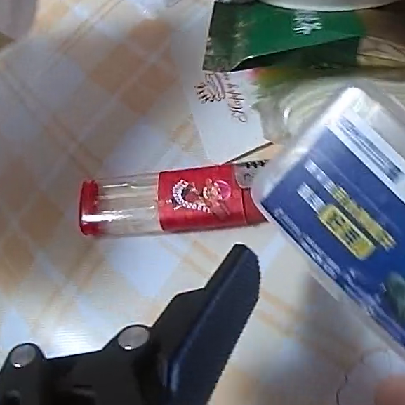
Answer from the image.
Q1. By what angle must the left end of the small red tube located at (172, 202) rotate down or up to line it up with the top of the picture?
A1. Turn it up by 5°.

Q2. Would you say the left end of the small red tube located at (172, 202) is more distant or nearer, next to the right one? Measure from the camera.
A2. More distant.

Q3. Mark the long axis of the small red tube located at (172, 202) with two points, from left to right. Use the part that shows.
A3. (77, 210) and (268, 192)

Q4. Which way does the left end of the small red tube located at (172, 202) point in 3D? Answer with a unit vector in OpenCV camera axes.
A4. (-0.93, 0.10, 0.35)

